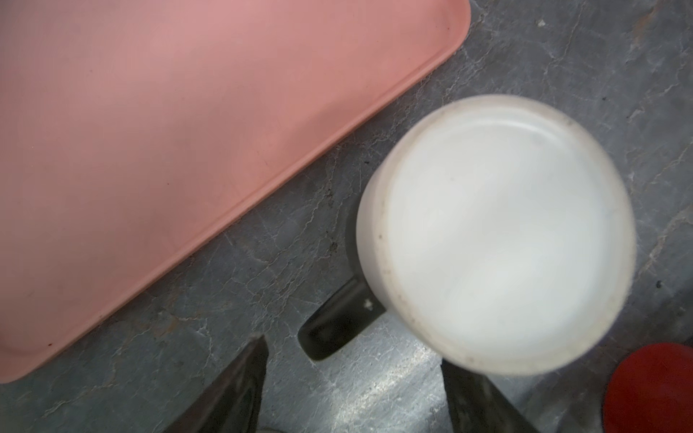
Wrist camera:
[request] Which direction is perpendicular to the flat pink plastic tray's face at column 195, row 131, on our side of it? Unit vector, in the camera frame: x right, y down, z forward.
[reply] (-0.02, -0.09, -1.00)
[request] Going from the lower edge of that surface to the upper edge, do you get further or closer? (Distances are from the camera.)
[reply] further
